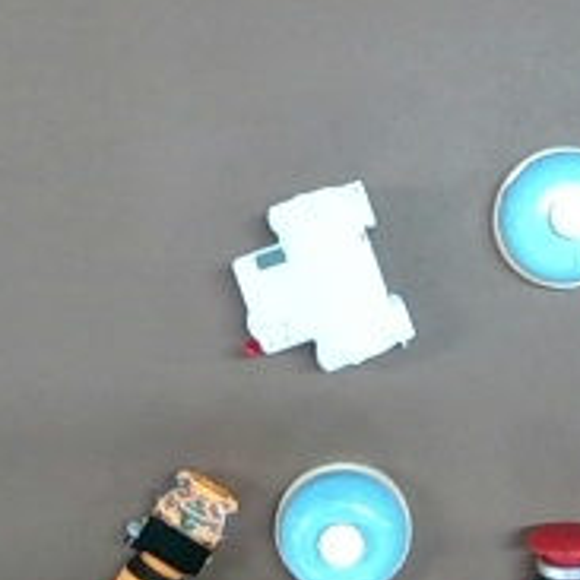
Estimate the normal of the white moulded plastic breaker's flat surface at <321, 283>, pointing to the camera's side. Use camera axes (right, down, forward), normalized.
x=-0.07, y=0.03, z=-1.00

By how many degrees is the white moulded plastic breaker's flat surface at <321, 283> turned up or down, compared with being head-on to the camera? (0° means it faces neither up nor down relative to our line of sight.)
1 degree down.

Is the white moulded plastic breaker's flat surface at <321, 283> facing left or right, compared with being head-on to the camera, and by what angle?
2 degrees left.

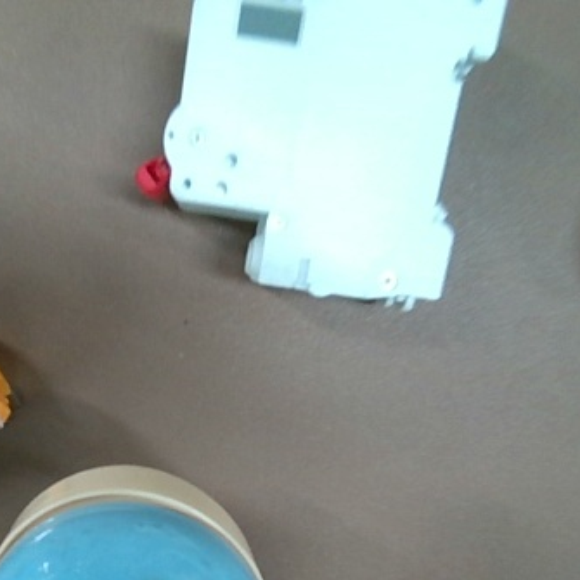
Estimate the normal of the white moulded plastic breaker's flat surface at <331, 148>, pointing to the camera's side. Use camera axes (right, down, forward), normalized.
x=0.12, y=0.05, z=-0.99

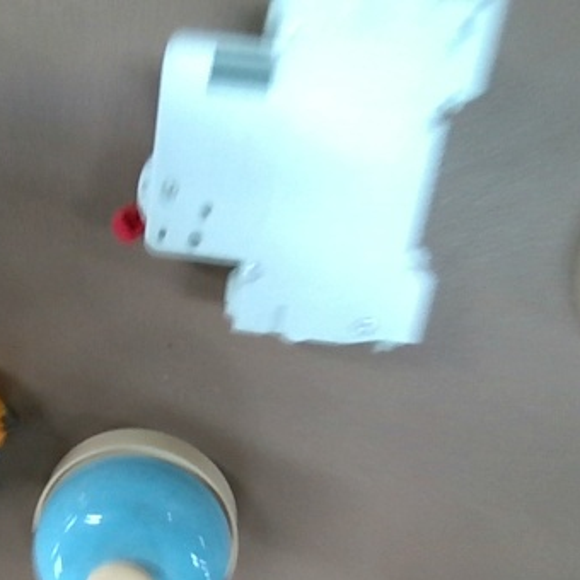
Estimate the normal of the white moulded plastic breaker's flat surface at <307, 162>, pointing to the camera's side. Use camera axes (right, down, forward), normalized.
x=0.10, y=0.16, z=-0.98

